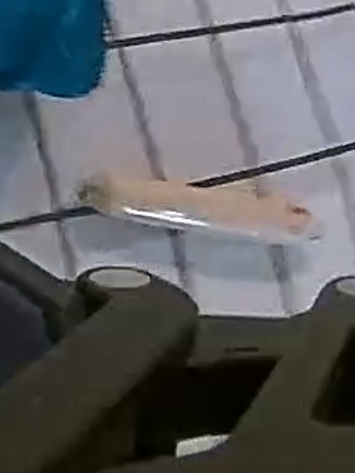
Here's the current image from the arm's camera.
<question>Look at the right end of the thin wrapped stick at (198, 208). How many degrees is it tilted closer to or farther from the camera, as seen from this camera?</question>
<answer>Farther from the camera by 37°.</answer>
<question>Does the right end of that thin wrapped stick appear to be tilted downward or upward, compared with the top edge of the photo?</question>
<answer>Downward.</answer>
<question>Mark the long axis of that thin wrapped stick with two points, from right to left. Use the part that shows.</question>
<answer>(317, 226) and (77, 188)</answer>
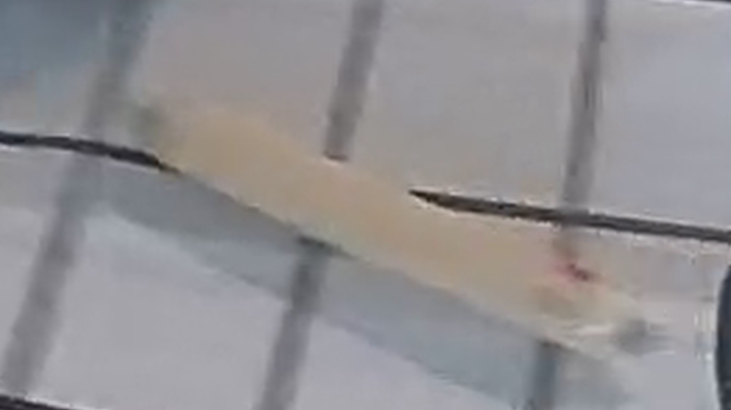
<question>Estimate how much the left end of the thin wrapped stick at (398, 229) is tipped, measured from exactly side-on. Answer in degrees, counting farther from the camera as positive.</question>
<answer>13</answer>
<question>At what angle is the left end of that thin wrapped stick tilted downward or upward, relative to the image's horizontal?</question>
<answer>Upward by 24°.</answer>
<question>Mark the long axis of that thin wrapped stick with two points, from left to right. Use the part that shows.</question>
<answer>(143, 115) and (654, 339)</answer>
